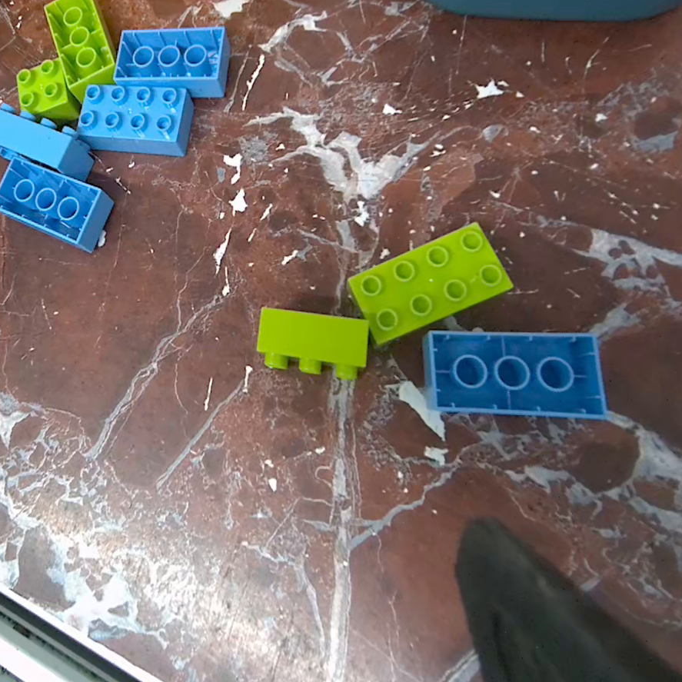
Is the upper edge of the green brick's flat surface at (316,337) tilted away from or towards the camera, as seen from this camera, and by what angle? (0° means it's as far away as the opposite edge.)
7° away from the camera
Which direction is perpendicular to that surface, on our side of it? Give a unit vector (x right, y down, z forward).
x=0.02, y=-0.12, z=-0.99
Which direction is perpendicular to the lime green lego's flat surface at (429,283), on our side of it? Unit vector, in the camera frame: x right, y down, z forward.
x=0.02, y=-0.12, z=-0.99
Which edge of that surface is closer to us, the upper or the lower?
the lower edge
